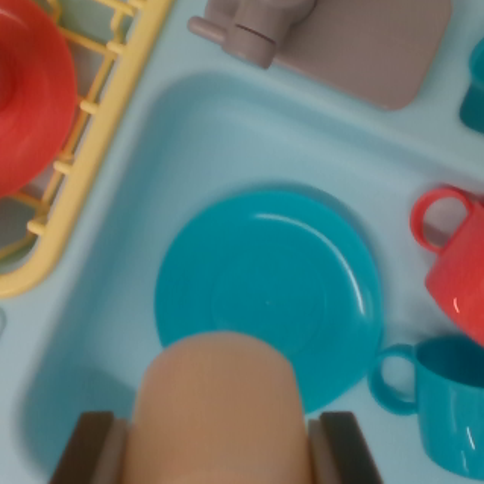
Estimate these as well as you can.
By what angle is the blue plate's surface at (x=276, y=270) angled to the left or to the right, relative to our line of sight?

Left by 2°

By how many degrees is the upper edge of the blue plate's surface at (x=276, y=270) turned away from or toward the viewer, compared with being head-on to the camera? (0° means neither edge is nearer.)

Toward by 8°

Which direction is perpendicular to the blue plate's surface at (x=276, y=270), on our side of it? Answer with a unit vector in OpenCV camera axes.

(-0.07, 0.11, -0.99)

